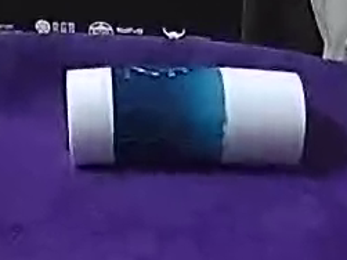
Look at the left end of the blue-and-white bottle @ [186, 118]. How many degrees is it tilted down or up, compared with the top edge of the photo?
0°
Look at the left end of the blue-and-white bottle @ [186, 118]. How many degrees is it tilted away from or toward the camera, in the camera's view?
toward the camera by 5°
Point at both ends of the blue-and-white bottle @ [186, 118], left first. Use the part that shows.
[64, 122] and [309, 123]
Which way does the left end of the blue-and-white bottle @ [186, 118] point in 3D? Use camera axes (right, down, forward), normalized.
(-1.00, 0.01, -0.07)
